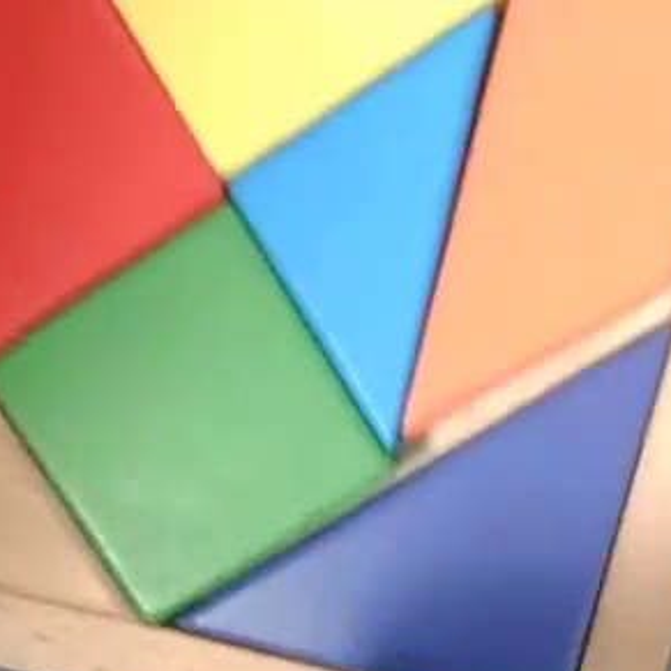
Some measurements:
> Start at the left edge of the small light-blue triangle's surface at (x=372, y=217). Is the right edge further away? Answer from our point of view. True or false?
False.
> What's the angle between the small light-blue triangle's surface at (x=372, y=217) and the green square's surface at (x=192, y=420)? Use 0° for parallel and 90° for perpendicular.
1 degree.
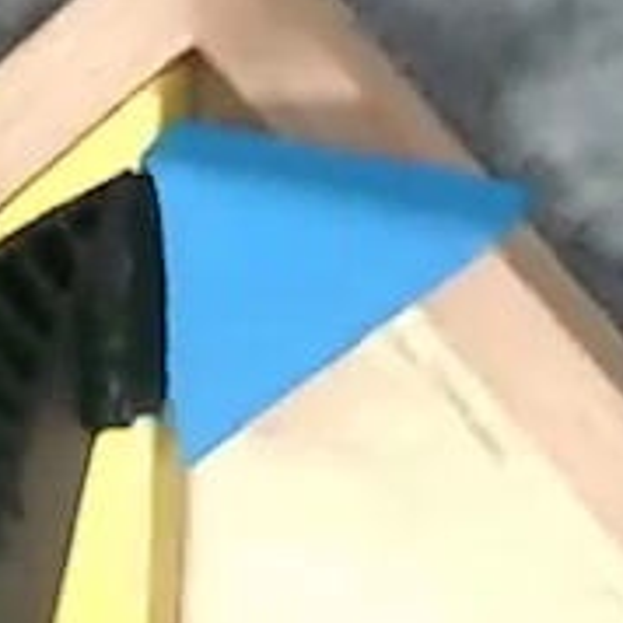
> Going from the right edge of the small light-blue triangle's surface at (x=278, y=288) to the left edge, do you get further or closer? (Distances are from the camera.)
Further.
